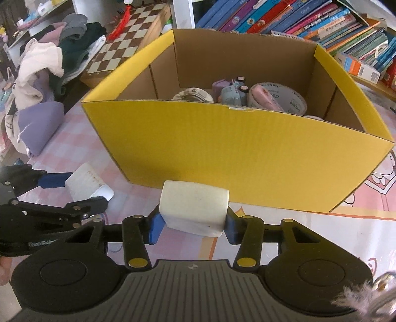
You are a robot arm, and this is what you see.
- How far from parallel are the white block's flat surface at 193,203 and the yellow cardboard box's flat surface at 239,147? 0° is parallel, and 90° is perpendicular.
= 83°
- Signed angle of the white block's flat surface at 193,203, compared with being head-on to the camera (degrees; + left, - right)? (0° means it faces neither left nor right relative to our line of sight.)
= 5
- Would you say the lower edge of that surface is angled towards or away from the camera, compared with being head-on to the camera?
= towards the camera
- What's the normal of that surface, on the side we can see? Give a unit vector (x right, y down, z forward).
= (-0.07, -0.49, -0.87)
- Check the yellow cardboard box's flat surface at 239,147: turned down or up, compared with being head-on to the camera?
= down
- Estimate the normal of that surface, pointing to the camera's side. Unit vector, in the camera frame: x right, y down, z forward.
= (-0.22, 0.79, -0.57)
